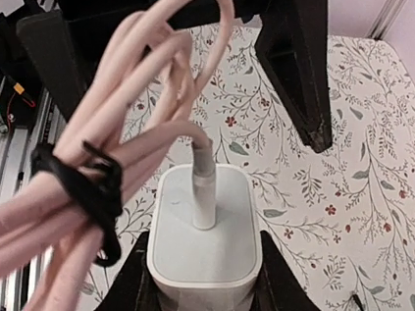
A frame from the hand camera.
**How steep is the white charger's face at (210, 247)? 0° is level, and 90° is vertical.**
9 degrees

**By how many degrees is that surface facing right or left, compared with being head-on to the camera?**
Right by 3 degrees

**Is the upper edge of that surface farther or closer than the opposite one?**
Farther

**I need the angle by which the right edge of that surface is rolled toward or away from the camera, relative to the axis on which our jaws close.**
Away from the camera by 2 degrees

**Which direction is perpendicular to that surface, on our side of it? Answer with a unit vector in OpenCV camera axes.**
[0.04, -0.54, -0.84]

